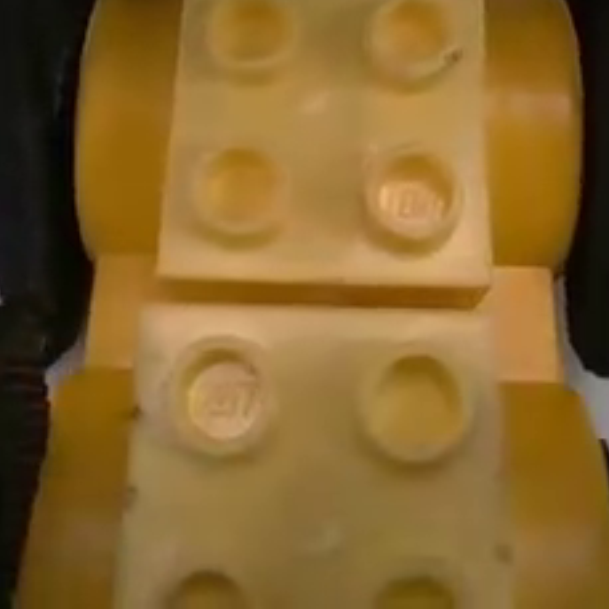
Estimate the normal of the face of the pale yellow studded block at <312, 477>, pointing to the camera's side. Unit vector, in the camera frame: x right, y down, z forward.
[0.00, -0.16, -0.99]

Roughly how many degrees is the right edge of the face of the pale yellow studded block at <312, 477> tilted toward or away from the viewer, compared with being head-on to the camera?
0 degrees

